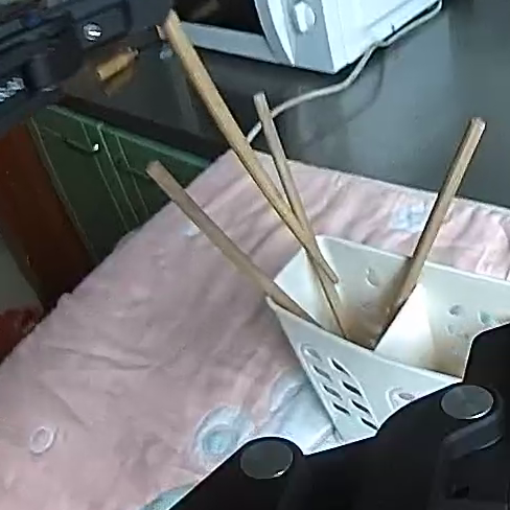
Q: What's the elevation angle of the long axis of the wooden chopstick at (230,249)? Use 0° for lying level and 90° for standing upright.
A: 69 degrees
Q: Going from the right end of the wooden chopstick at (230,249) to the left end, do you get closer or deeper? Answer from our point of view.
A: Closer
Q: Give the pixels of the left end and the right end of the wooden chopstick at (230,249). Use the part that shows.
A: (149,164) and (317,330)
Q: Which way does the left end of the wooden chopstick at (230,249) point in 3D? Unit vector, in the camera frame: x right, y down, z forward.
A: [-0.60, -0.57, -0.56]
